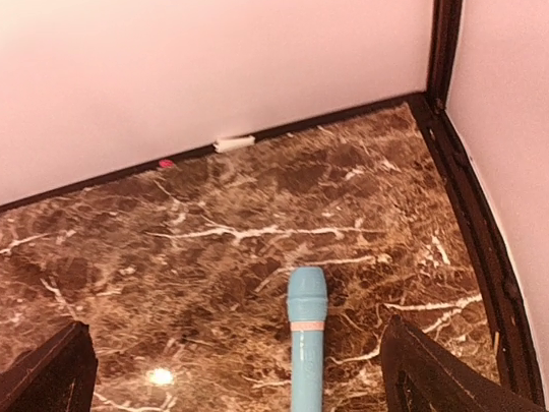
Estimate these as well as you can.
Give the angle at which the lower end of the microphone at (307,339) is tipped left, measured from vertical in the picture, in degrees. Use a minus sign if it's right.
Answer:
1
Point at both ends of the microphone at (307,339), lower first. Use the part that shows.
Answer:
(305,411) and (307,266)
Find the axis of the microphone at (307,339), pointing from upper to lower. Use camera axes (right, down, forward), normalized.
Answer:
[0.01, 0.94, -0.34]
